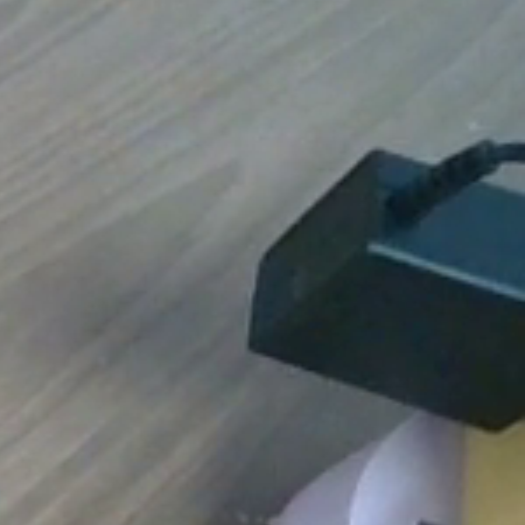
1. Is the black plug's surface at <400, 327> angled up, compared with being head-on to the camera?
No.
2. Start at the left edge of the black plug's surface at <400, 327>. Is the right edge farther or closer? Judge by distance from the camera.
Closer.
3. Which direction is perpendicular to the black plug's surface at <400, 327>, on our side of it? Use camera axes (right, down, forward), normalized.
[-0.31, 0.68, -0.67]
